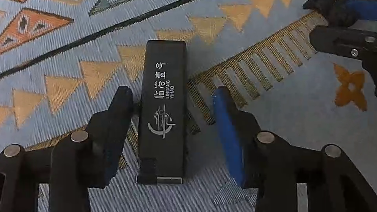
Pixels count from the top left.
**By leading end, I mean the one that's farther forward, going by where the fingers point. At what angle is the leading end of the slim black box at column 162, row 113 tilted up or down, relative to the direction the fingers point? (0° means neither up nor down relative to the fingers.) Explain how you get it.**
Ends: upper column 165, row 40; lower column 160, row 184
Axis, lower to upper (right, down, forward): [-0.01, -0.95, 0.31]
Fingers: [-0.08, -0.55, 0.83]
Result: 38° up.

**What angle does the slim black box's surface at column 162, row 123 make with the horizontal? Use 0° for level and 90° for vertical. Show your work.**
Normal (right, down, forward): [0.05, -0.31, -0.95]
Up: [0.08, -0.34, -0.94]
Result: 2°.

